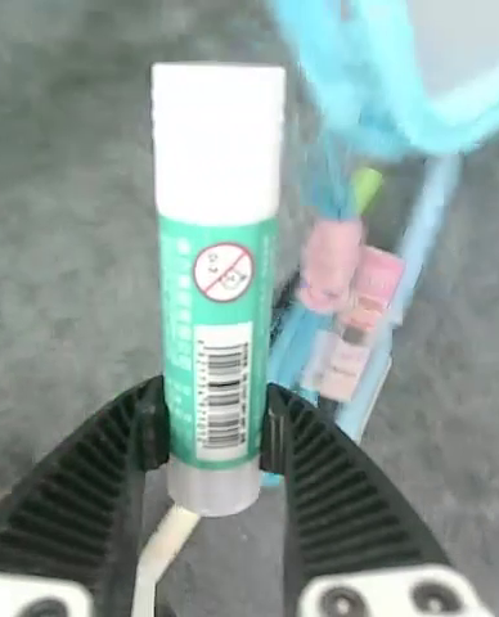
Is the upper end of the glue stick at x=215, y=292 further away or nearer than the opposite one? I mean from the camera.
nearer
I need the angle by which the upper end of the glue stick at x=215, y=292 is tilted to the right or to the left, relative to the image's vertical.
0°
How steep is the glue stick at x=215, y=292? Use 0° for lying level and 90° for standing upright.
21°
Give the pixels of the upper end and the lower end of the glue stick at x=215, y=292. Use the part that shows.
x=216, y=64 and x=214, y=516
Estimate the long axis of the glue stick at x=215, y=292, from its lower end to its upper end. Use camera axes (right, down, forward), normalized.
x=0.03, y=-0.85, z=-0.52
